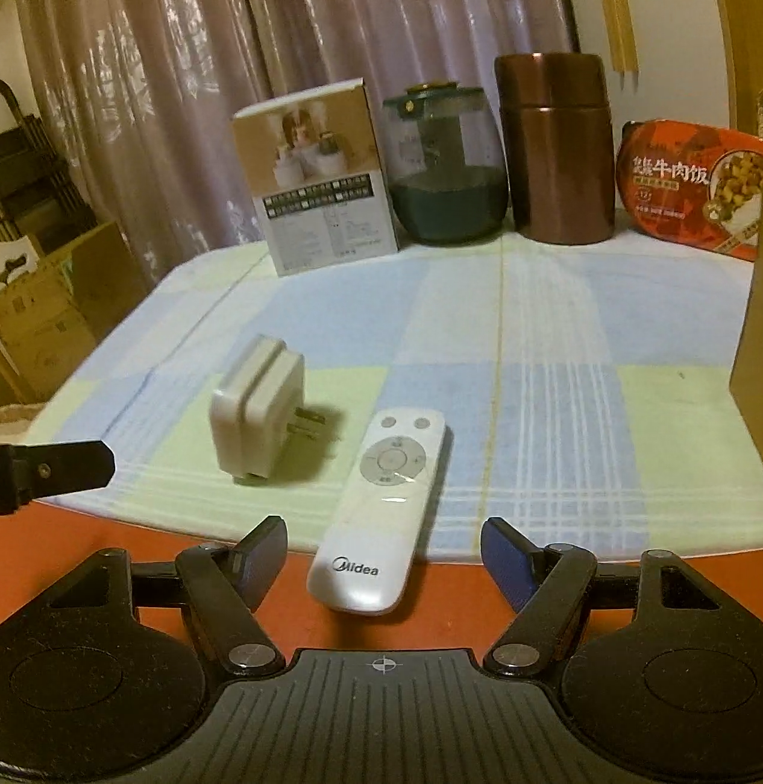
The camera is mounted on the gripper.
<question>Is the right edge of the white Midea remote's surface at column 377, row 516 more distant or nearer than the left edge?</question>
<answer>Nearer</answer>
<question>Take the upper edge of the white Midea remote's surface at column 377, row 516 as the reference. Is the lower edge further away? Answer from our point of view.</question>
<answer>No</answer>
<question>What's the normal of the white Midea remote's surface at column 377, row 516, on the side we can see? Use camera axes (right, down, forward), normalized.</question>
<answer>[-0.18, -0.77, -0.61]</answer>
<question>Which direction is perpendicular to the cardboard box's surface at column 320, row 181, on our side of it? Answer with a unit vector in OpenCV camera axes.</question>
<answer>[0.00, 0.62, -0.79]</answer>
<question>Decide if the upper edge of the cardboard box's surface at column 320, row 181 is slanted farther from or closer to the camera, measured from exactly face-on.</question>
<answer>Closer to the camera</answer>
